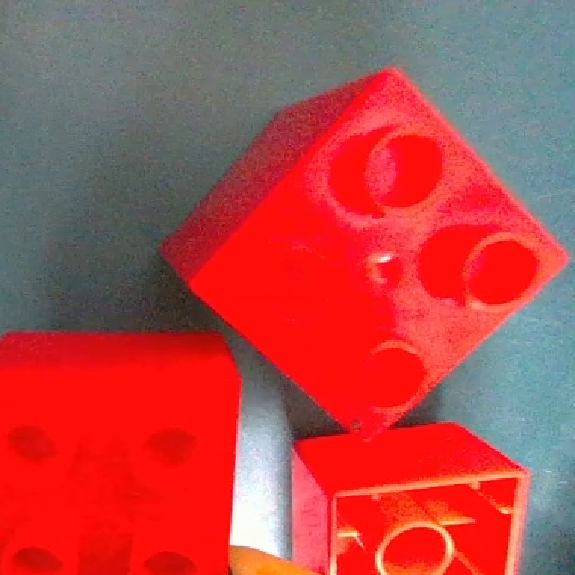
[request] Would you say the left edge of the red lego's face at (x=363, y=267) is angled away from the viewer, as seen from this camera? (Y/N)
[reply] N
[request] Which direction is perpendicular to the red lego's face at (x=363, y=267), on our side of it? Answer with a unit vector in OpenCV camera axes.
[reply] [0.26, 0.15, -0.95]
